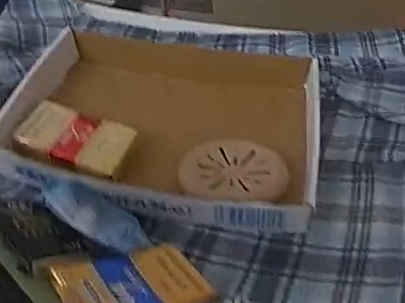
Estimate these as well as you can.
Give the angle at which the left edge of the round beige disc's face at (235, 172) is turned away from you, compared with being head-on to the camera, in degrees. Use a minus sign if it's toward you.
0

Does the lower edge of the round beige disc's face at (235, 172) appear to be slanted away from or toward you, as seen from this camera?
Toward.

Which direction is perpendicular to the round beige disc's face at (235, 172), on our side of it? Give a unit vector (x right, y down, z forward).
(-0.02, -0.69, -0.72)

